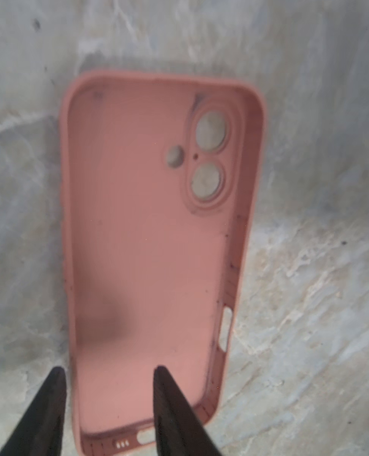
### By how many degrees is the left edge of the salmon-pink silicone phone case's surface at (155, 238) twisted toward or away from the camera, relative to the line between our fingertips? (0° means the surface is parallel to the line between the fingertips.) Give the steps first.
Normal (right, down, forward): (0.53, 0.25, -0.81)
Line between the fingertips: (0.95, 0.00, 0.30)
Result: 15° toward

